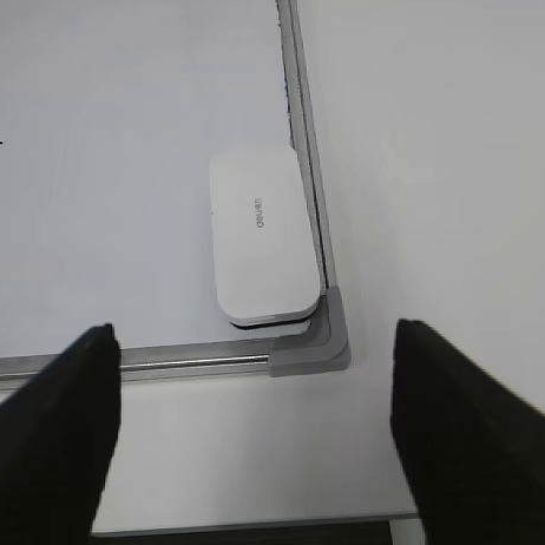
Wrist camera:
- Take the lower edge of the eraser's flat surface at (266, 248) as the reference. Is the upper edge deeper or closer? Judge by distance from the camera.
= Deeper.
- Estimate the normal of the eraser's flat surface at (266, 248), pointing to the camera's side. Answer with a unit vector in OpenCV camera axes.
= x=-0.04, y=-0.54, z=-0.84
